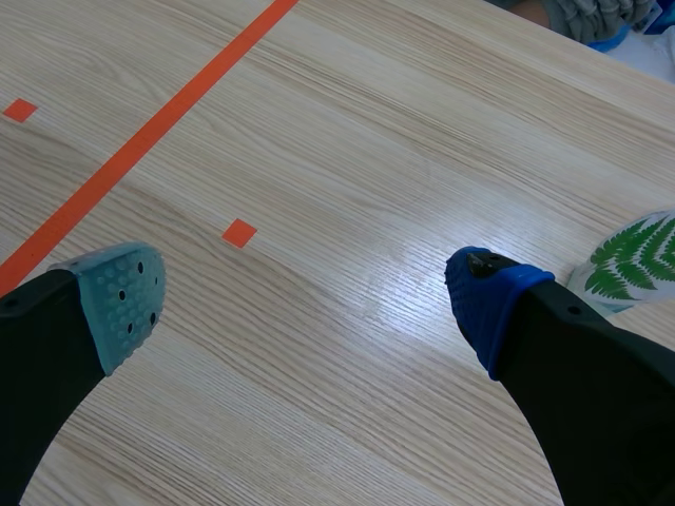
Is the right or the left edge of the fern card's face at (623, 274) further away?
the left edge
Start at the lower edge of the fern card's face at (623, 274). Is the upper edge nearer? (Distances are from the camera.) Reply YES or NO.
NO
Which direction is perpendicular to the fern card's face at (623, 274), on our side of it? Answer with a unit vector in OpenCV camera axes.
(-0.75, -0.63, -0.22)
